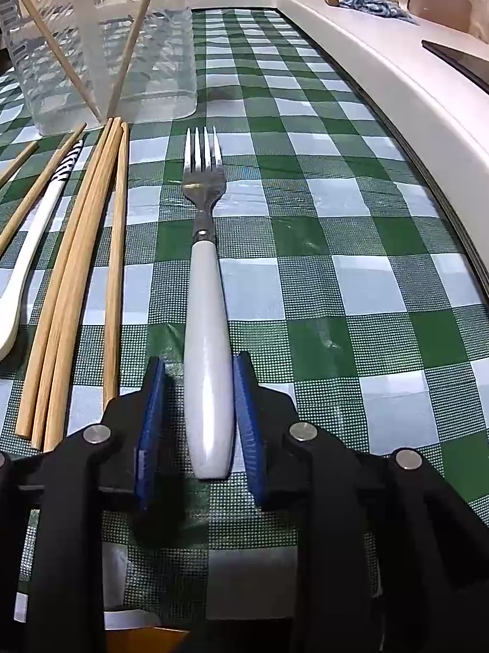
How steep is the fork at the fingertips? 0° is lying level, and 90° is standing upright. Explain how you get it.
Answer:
Ends: upper (203, 127); lower (208, 478)
Axis, lower to upper (right, down, forward): (-0.07, -0.84, 0.53)
Up: (0.03, -0.49, -0.87)
Result: 3°
